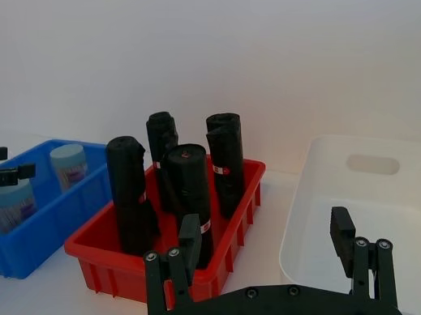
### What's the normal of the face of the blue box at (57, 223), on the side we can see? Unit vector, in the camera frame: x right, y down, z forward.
x=0.93, y=0.18, z=-0.33

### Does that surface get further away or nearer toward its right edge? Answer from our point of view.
further away

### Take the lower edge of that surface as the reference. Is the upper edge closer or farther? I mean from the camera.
closer

